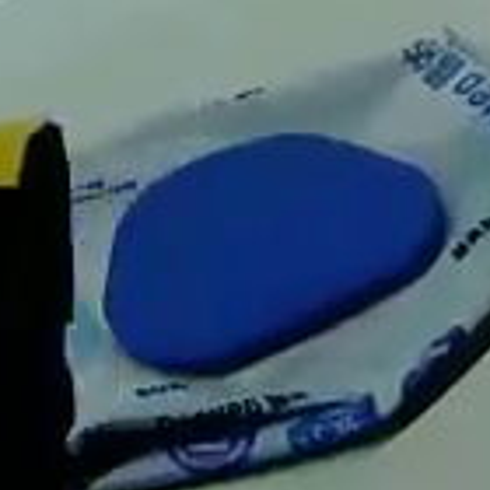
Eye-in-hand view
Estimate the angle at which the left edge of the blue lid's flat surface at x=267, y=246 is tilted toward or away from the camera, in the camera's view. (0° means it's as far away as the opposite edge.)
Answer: 12 deg away from the camera
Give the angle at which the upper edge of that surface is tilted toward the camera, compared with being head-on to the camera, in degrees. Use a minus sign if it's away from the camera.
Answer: -36
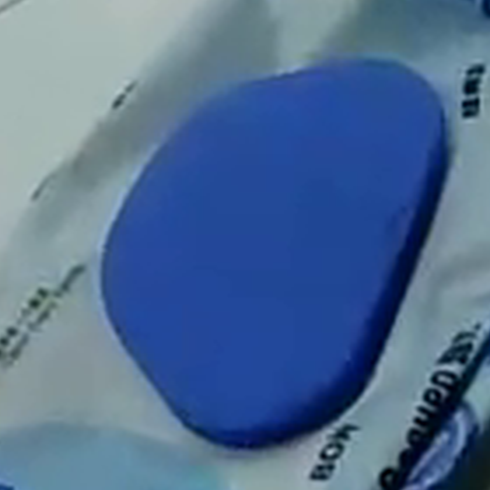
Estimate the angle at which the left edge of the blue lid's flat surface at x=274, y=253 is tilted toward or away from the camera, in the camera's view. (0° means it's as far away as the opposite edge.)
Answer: 15 deg away from the camera
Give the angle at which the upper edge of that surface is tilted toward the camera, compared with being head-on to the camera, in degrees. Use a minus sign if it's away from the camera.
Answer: -35
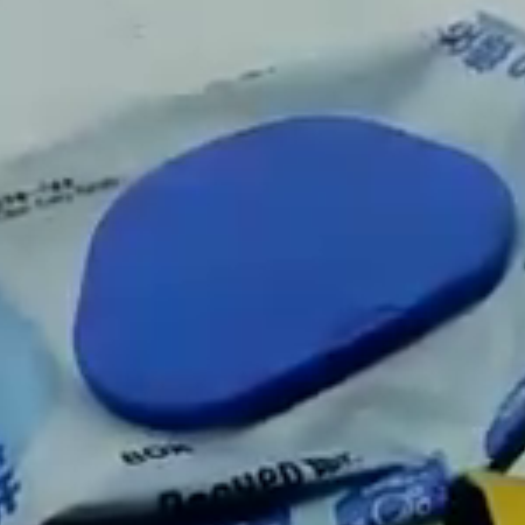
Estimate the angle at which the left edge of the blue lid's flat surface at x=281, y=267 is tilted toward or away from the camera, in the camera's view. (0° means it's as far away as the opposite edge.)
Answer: 1 deg away from the camera
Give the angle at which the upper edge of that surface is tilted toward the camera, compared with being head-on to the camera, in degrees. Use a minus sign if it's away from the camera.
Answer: -42
